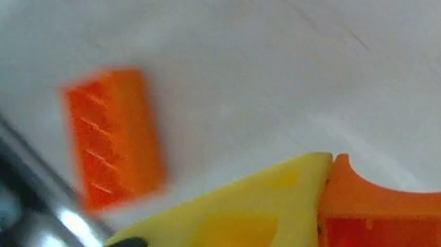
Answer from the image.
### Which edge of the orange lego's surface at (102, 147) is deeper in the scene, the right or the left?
the left edge

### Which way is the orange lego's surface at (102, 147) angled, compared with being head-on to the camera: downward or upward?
downward

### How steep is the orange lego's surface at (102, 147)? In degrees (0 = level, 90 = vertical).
5 degrees

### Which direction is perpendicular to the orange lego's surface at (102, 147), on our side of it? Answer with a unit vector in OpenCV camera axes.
x=-0.57, y=0.13, z=-0.81

